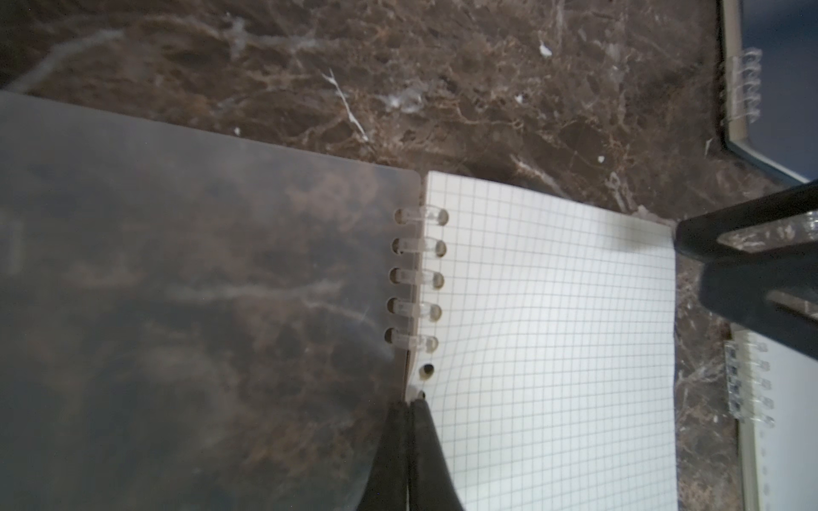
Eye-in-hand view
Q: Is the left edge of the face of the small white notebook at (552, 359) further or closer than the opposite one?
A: Closer.
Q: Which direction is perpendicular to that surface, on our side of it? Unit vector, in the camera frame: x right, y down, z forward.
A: (0.36, -0.05, -0.93)
